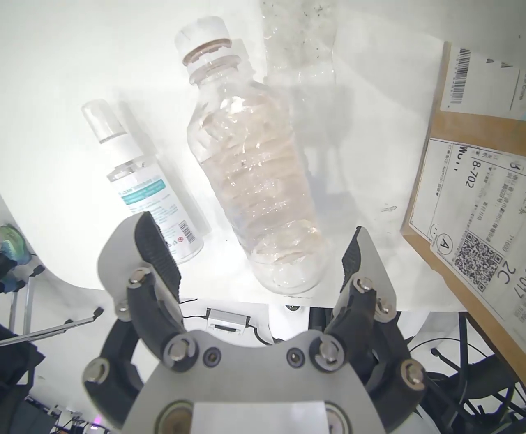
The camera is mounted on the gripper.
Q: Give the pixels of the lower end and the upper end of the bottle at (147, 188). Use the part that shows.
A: (195, 254) and (88, 101)
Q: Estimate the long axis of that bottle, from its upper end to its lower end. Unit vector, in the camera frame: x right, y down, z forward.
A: (0.43, 0.82, 0.37)
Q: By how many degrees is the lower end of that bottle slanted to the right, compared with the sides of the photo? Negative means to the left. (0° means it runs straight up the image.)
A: 35
